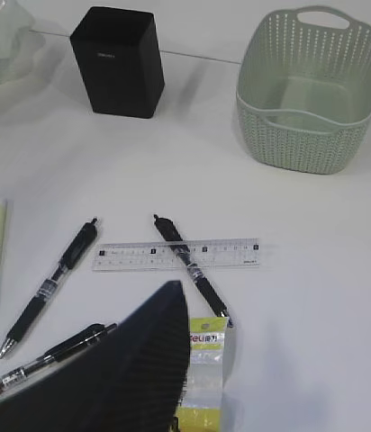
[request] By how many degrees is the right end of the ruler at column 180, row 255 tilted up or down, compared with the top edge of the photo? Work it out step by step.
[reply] Ends: right column 259, row 250; left column 93, row 260
Result: 4 deg up
